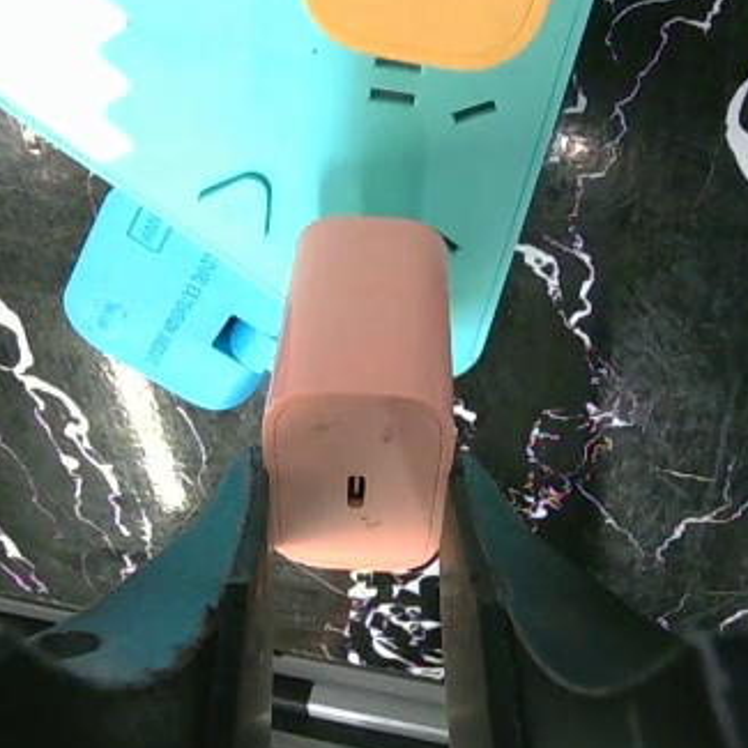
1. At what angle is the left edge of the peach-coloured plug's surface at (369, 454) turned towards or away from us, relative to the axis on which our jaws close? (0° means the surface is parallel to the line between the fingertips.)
away from us by 2°
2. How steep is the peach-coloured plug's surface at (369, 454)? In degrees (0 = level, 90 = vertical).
14°
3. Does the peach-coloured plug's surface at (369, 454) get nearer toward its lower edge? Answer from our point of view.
no
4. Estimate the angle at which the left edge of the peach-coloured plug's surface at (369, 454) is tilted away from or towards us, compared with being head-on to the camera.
away from us by 3°
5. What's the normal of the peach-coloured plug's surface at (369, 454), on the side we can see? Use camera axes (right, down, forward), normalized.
[-0.03, 0.63, -0.78]
